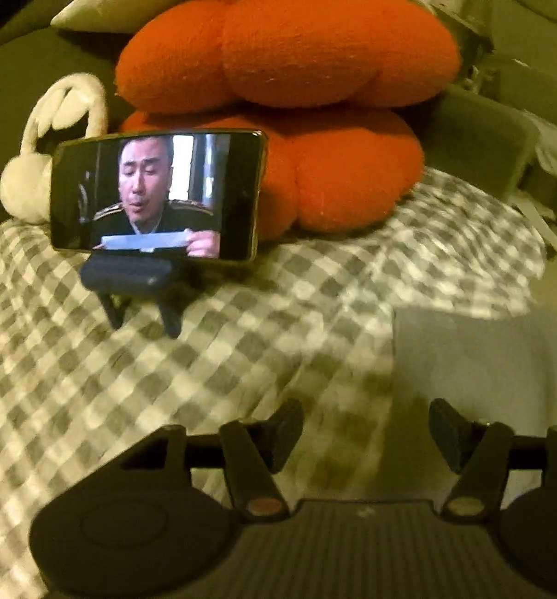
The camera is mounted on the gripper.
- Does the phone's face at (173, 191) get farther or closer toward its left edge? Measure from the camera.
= Farther.
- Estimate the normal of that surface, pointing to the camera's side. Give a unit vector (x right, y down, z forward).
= x=-0.16, y=0.32, z=-0.93
